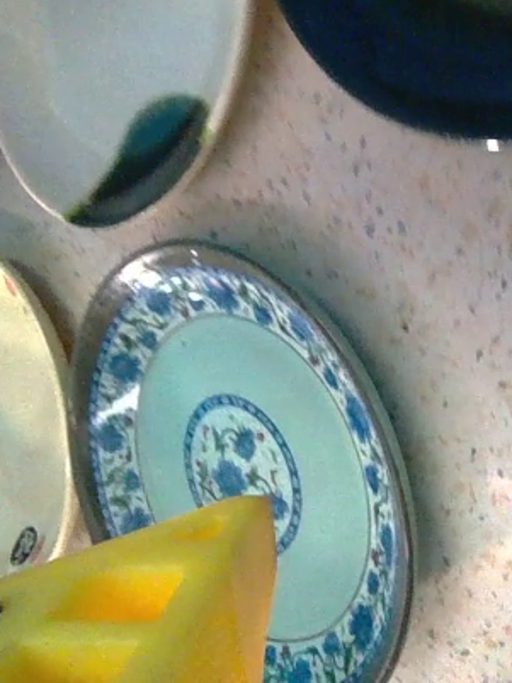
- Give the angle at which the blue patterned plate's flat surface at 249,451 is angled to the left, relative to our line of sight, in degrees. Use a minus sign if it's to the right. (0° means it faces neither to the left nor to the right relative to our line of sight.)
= 49
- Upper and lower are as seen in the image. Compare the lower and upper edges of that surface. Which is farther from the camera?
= the lower edge
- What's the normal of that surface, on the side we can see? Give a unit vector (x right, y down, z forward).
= (-0.72, 0.17, -0.68)
